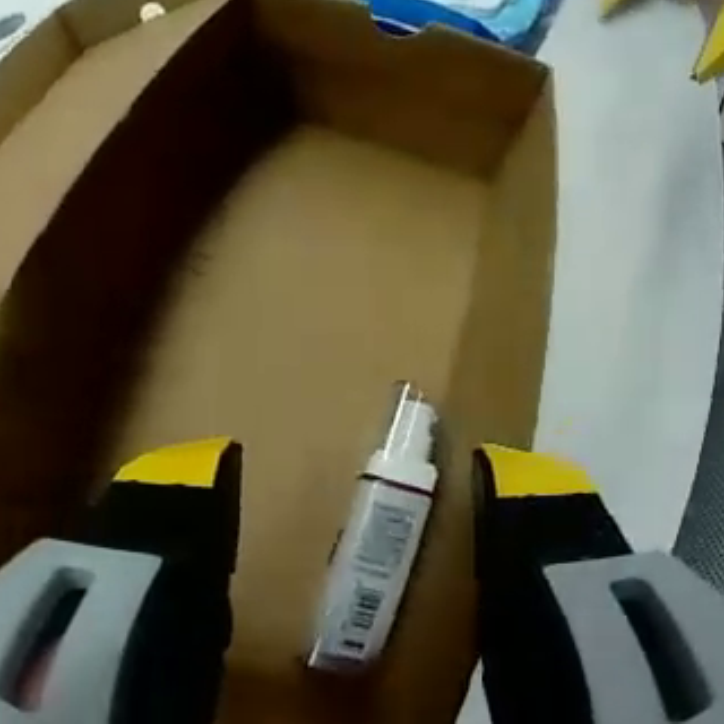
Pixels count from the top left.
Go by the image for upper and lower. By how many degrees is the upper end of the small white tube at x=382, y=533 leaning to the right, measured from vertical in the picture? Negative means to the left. 17
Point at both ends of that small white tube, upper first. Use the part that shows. x=423, y=387 and x=335, y=673
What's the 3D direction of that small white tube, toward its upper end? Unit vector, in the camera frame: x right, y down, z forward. (0.28, -0.90, 0.35)
